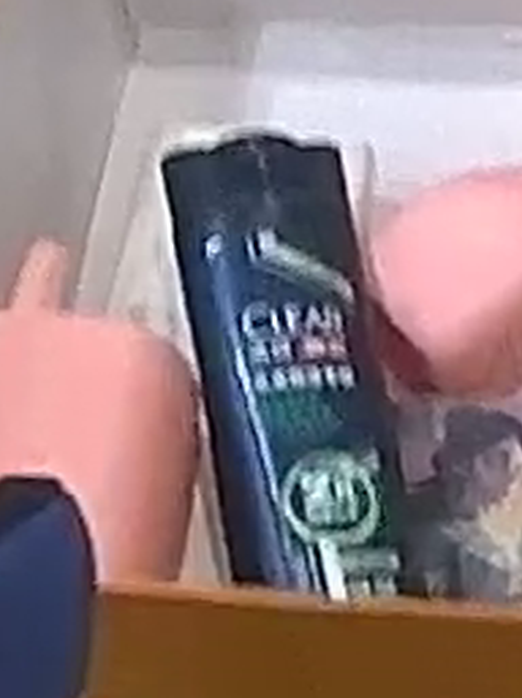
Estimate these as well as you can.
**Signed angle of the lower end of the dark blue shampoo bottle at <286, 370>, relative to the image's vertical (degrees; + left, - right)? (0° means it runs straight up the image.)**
-9

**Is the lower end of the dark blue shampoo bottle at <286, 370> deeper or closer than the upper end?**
Closer

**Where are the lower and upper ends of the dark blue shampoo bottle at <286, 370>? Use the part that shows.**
<326, 606> and <250, 132>

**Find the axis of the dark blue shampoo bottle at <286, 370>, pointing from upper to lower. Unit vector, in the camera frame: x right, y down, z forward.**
x=0.13, y=0.87, z=-0.48

